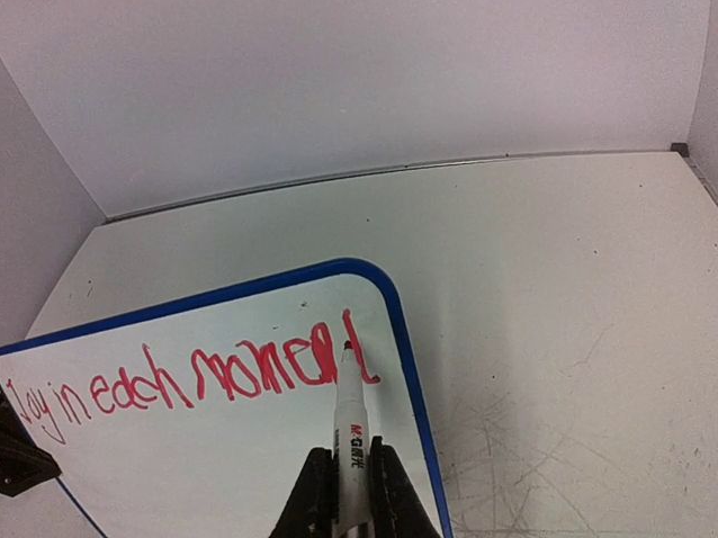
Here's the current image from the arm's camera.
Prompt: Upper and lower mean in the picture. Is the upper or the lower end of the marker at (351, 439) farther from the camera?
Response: Upper

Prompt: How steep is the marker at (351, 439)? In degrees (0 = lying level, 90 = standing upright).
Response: 30 degrees

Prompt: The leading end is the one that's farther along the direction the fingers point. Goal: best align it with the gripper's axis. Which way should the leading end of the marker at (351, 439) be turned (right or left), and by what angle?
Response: 0 degrees

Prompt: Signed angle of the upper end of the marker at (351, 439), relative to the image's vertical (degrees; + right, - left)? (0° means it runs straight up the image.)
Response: 0

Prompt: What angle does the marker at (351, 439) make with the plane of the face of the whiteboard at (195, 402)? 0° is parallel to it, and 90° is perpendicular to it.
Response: 84 degrees

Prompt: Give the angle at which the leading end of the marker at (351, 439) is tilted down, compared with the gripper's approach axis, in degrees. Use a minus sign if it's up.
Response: 10

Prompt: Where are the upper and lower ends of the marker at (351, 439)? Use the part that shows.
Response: (351, 342) and (351, 537)

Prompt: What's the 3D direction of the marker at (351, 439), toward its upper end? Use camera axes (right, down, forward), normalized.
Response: x=-0.02, y=-0.28, z=0.96

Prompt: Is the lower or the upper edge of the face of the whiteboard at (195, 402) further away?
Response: Lower

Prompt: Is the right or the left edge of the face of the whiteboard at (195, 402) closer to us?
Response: Right

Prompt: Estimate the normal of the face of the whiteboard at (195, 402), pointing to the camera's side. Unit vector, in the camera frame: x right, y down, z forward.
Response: x=-0.08, y=0.24, z=-0.97

